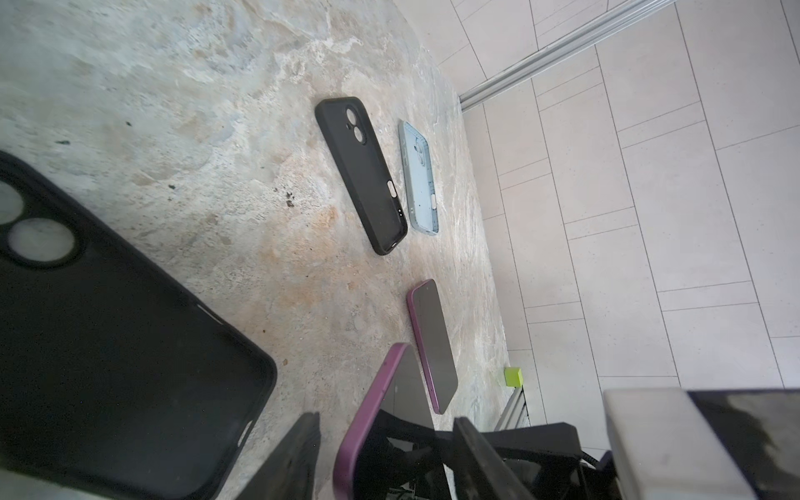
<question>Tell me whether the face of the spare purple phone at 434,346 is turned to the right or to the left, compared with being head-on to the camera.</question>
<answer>Right.</answer>
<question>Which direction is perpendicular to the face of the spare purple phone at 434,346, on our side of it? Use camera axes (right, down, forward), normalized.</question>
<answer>(0.83, -0.21, -0.51)</answer>
